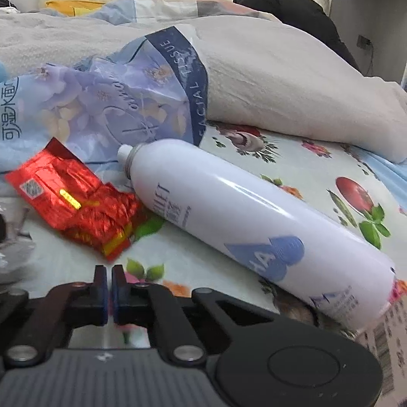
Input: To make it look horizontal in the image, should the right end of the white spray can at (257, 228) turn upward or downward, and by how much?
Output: Turn it upward by 34°
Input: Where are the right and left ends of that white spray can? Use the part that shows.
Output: (381, 319) and (121, 146)
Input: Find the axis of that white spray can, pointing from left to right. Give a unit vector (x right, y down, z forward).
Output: x=0.84, y=0.51, z=-0.19
